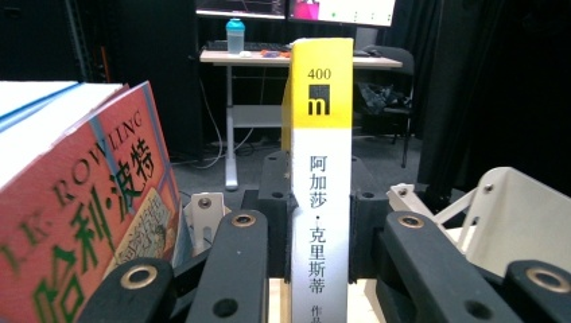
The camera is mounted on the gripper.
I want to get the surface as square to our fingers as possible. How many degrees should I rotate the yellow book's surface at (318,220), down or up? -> turn it down by 13°
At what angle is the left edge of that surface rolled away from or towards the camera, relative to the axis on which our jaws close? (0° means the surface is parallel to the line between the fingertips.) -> towards by 1°
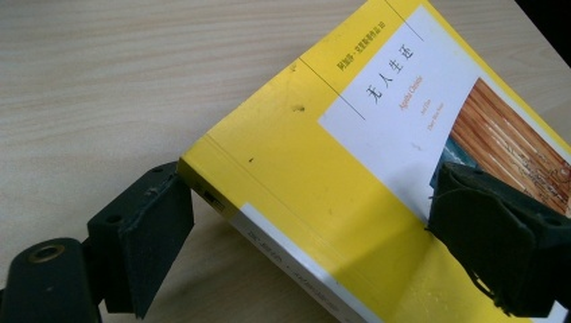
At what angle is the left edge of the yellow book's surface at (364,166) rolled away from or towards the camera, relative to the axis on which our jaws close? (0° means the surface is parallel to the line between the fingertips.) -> towards by 21°
